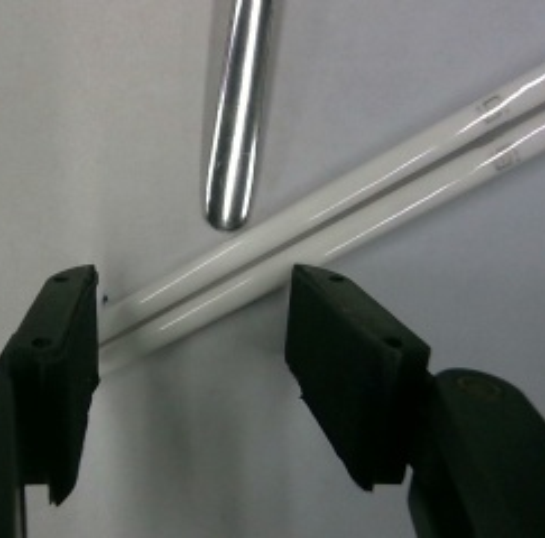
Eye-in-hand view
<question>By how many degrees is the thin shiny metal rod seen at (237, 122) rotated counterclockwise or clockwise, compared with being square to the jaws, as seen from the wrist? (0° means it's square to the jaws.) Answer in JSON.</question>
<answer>{"direction": "CW", "degrees": 7}</answer>
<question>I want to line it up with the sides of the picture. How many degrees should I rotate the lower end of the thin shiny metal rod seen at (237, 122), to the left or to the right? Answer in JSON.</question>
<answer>{"turn": "right", "degrees": 7}</answer>
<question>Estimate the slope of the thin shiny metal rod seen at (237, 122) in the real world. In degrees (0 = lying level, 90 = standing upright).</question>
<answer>1 degree</answer>
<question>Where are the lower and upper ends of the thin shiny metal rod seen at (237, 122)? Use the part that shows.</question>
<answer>(224, 229) and (252, 0)</answer>
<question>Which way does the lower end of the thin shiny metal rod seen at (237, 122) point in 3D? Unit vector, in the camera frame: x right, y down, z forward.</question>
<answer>[-0.13, 0.99, 0.04]</answer>
